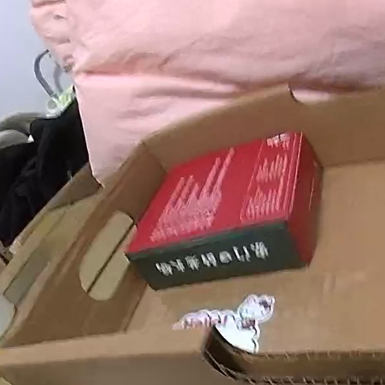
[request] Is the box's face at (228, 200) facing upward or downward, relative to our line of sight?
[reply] Up.
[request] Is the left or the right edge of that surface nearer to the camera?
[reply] Right.
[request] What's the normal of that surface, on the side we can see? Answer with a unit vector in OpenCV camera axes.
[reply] [-0.48, -0.77, -0.43]
